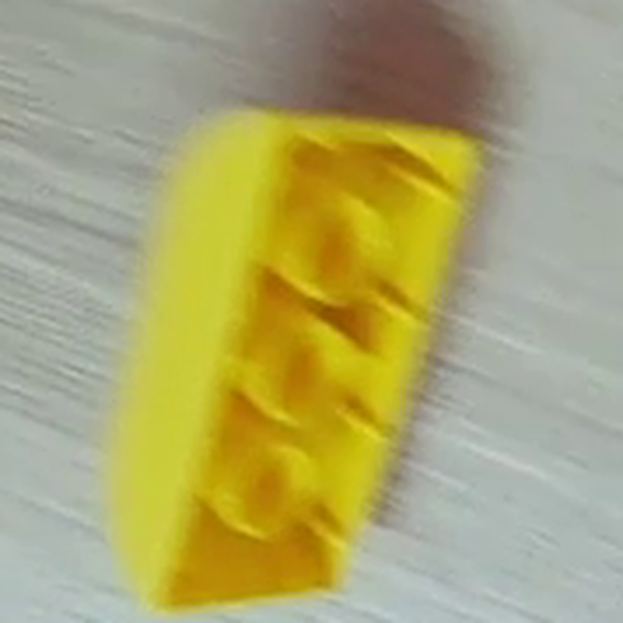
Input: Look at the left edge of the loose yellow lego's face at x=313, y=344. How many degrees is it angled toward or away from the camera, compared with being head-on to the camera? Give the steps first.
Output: Normal (right, down, forward): x=0.58, y=0.36, z=-0.73
Result: 39 degrees toward
